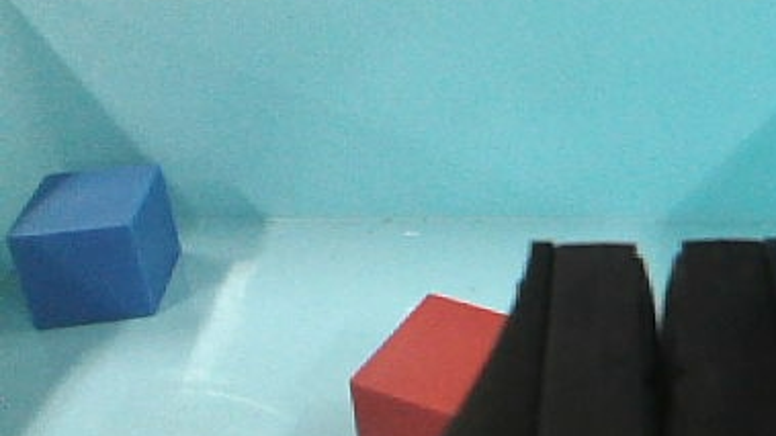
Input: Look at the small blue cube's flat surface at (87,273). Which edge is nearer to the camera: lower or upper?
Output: the upper edge
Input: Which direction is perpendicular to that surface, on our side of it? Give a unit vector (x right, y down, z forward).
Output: (0.04, 0.53, -0.85)
